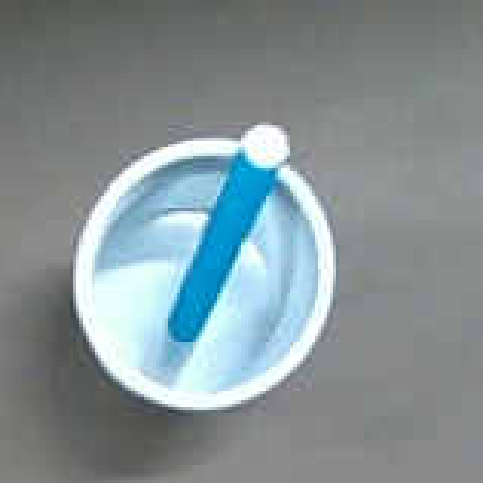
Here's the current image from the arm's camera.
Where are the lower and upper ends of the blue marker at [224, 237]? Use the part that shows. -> [178, 340] and [273, 126]
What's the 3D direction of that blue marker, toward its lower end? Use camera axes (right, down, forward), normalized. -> x=-0.28, y=0.62, z=0.73
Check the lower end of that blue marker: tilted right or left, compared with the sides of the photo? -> Left
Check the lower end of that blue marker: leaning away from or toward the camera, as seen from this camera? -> Away
